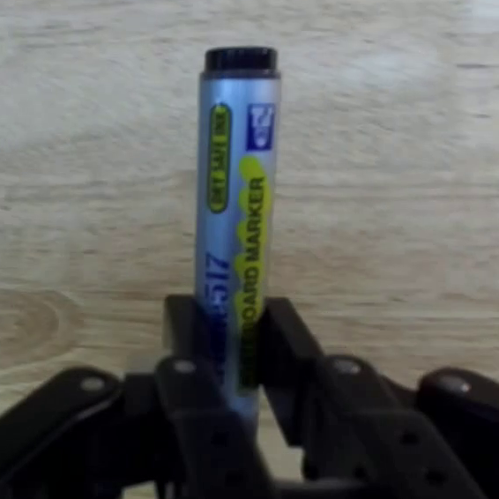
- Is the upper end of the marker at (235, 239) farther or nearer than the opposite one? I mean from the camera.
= nearer
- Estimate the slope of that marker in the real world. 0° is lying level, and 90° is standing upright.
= 7°
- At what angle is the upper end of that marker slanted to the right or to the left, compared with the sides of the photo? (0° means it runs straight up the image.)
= 1° right
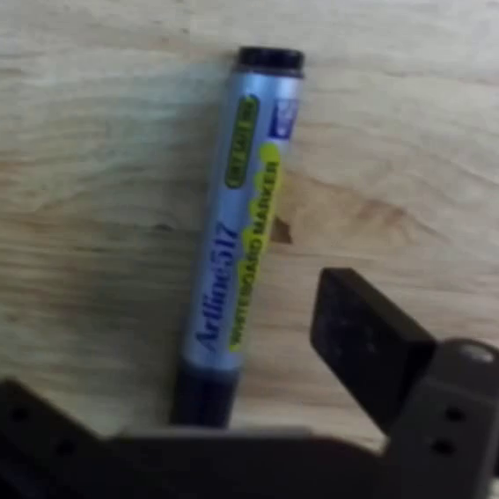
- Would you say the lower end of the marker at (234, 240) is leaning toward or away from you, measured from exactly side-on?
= away
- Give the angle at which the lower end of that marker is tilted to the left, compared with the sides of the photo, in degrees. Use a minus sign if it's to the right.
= 12
